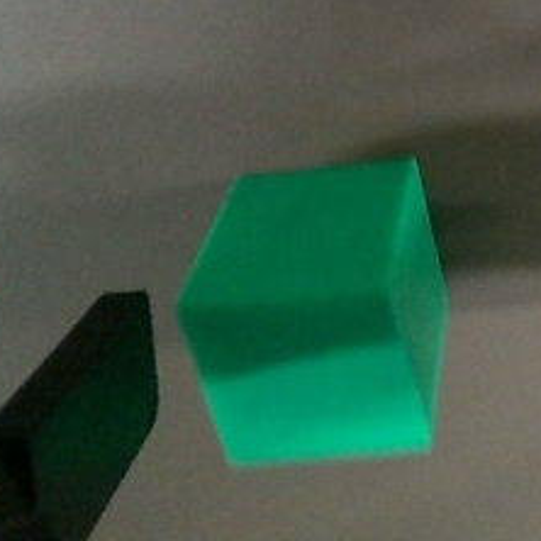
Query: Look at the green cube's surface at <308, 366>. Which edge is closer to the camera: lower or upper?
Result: the upper edge
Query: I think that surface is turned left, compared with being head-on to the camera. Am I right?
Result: yes
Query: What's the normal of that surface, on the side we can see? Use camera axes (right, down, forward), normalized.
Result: [-0.24, 0.59, -0.77]
